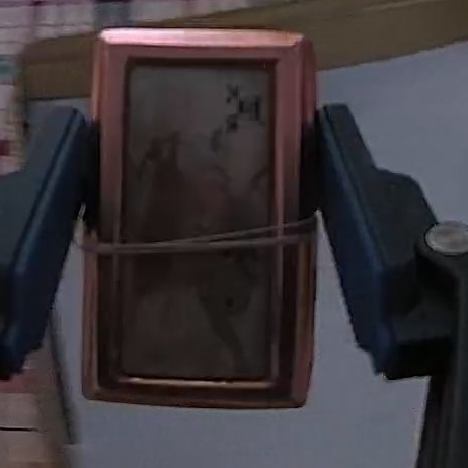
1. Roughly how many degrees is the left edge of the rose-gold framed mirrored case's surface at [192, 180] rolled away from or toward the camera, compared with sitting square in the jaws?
2 deg away
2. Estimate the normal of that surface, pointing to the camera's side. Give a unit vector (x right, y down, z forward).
[0.04, 0.13, -0.99]
